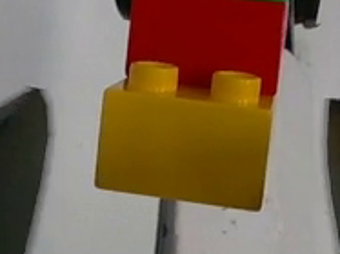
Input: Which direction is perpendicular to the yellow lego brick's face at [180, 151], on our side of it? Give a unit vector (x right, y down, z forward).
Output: [-0.19, 0.18, -0.97]
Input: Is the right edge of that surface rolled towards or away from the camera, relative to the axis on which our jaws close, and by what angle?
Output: towards the camera by 7°
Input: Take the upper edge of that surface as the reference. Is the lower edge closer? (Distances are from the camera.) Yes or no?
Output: no
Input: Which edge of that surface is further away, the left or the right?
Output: the left edge
